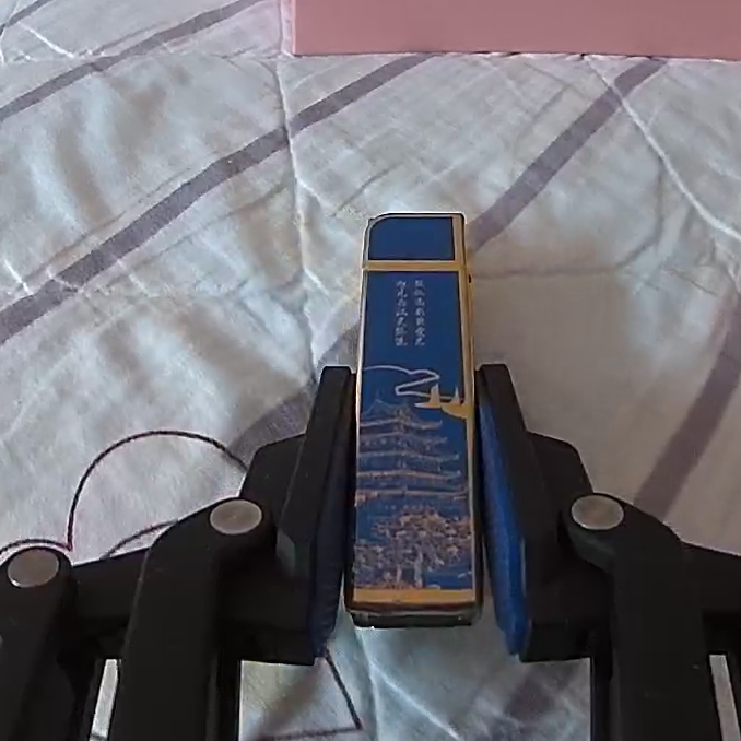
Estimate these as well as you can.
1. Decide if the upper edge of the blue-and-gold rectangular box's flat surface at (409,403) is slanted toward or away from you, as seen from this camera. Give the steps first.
Normal (right, down, forward): (-0.09, -0.52, -0.85)
Result: Away
